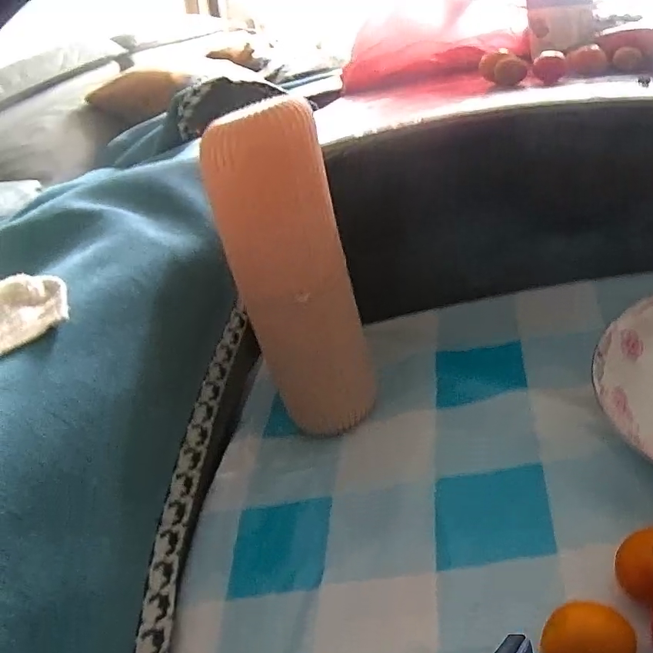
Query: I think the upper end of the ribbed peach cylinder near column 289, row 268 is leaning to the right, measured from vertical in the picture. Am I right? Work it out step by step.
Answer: Ends: upper column 249, row 105; lower column 344, row 430
Result: Nope.
